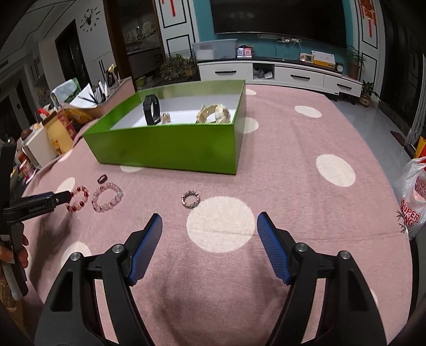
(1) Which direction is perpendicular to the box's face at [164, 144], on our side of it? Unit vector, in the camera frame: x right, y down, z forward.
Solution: [-0.22, 0.72, -0.66]
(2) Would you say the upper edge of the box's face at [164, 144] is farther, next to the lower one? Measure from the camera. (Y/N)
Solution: N
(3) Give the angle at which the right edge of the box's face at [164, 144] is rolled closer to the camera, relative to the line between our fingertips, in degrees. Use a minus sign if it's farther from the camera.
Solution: 13
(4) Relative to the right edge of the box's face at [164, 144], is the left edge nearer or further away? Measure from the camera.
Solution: further away
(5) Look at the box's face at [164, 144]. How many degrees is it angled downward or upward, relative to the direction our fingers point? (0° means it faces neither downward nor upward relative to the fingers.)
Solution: 33° down
